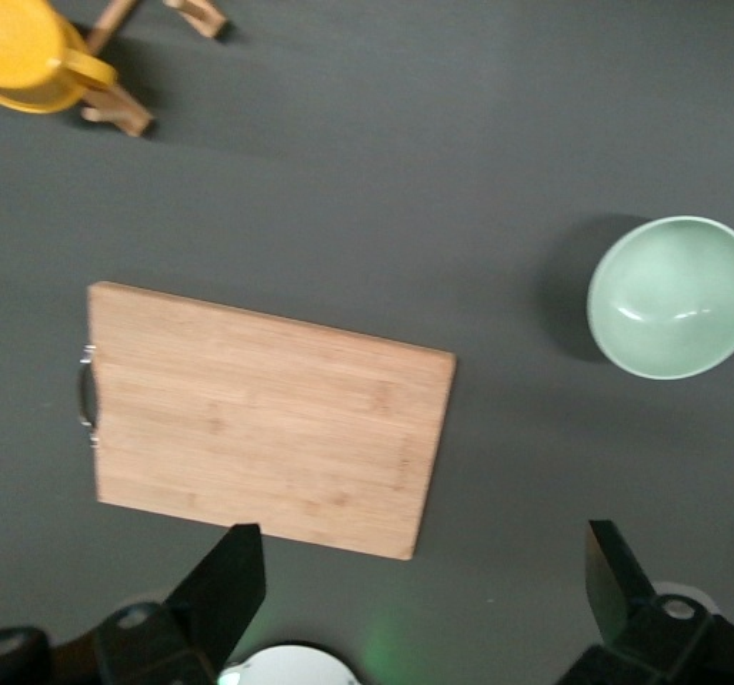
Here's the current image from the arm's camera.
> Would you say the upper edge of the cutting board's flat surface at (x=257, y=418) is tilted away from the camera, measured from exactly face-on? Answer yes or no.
No
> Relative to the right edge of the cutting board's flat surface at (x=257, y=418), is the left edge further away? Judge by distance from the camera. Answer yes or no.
Yes
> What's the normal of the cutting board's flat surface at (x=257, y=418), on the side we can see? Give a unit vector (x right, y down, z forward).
[-0.19, 0.35, -0.92]
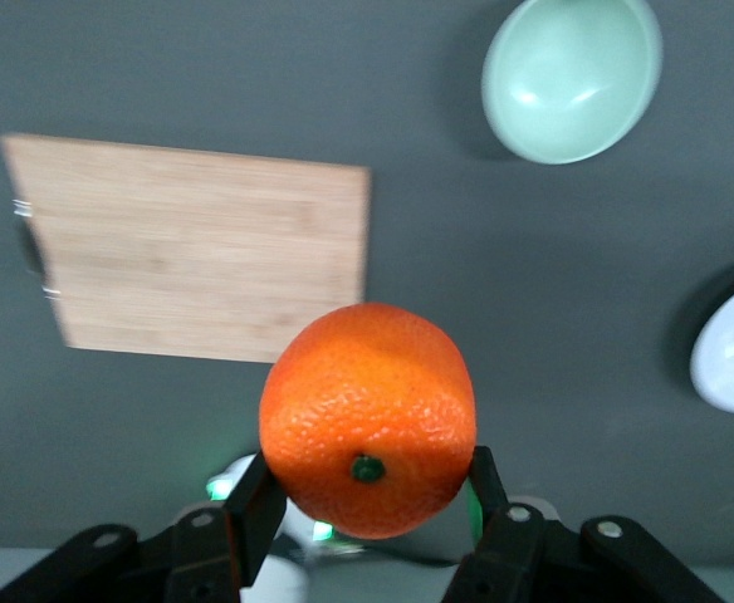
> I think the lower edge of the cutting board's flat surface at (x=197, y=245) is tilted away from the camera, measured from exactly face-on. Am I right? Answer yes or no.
Yes
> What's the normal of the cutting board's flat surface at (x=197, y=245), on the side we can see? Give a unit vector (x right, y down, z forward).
[-0.05, 0.51, -0.86]
